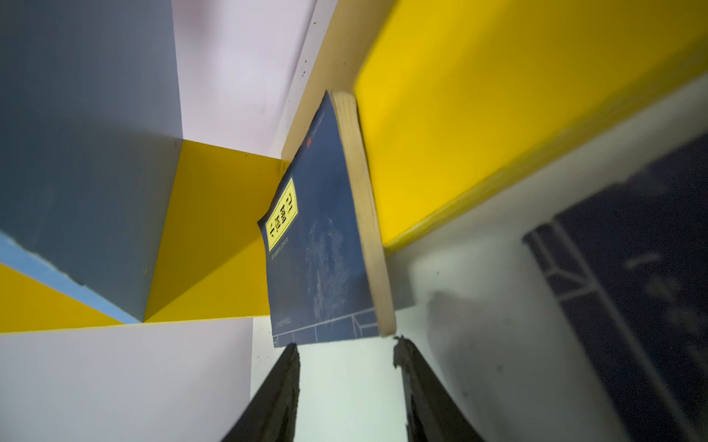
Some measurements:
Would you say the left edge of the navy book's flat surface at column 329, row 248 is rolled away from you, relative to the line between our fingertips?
yes
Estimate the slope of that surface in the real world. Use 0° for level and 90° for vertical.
6°
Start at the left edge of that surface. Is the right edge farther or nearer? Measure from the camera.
nearer
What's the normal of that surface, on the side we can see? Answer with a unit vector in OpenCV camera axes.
x=-0.85, y=0.00, z=-0.53
